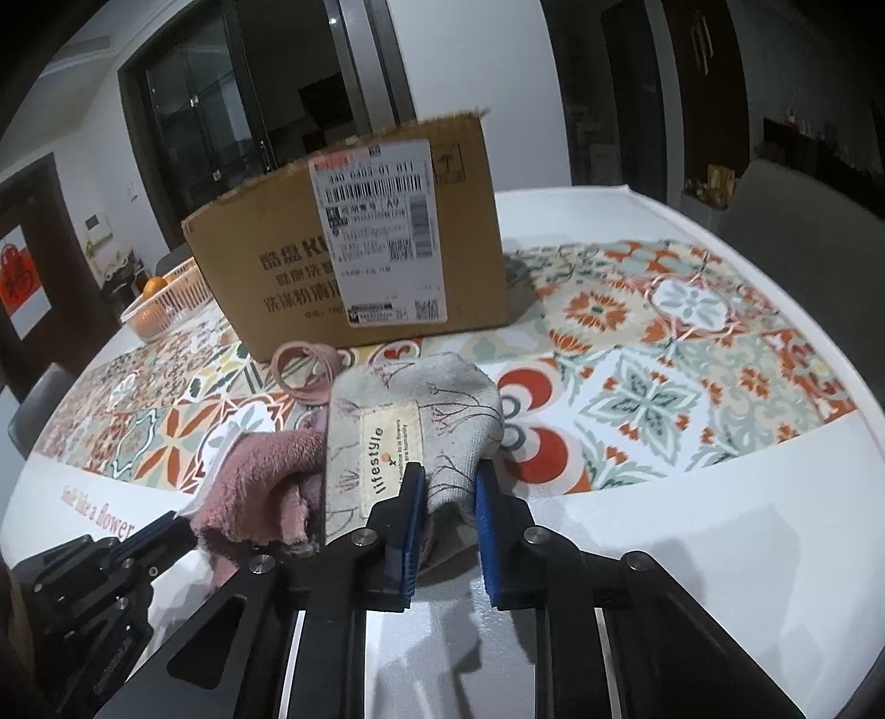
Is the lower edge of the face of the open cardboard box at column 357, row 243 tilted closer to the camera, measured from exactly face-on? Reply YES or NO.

NO

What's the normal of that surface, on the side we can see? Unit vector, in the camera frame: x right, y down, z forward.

[-0.05, 0.66, -0.75]

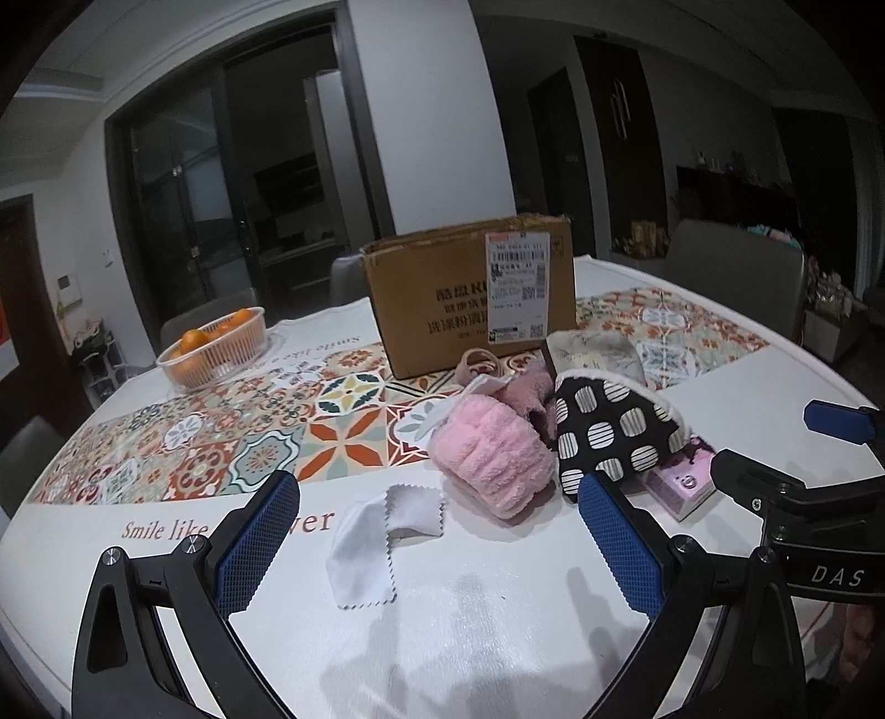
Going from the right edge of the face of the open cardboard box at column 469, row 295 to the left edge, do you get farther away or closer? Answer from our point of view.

closer

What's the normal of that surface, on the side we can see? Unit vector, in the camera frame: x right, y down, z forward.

[0.14, 0.44, -0.89]

